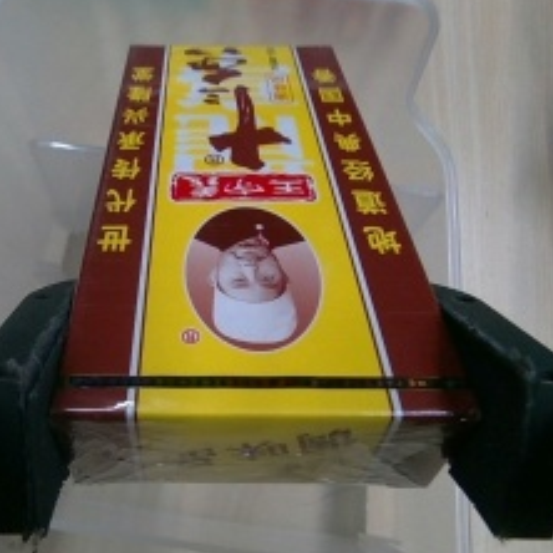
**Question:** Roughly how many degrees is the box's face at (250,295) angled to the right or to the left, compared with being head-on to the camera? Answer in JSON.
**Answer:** {"direction": "right", "degrees": 6}

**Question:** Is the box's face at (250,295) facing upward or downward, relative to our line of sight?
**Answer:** Up.

